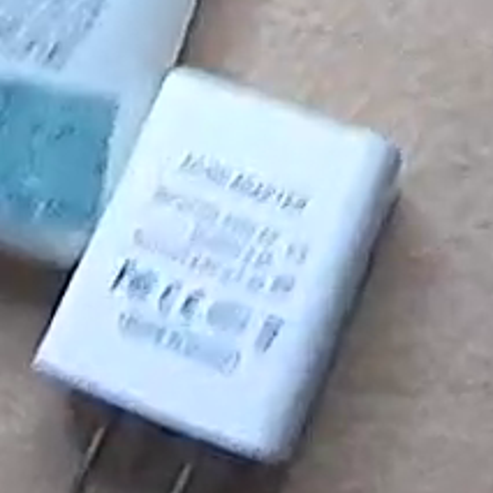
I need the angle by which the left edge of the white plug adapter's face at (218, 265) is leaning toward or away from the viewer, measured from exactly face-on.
7 deg away from the viewer.

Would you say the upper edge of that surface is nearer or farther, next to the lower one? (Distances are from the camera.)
Farther.

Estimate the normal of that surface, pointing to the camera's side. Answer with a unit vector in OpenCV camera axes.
[-0.11, -0.17, -0.98]

